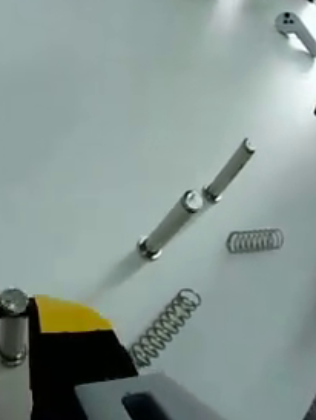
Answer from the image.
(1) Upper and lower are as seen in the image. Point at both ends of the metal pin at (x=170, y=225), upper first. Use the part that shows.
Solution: (x=198, y=194) and (x=141, y=255)
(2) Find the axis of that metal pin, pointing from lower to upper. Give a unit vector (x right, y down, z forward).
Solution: x=0.42, y=-0.51, z=-0.75
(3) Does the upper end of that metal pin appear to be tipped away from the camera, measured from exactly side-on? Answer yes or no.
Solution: No.
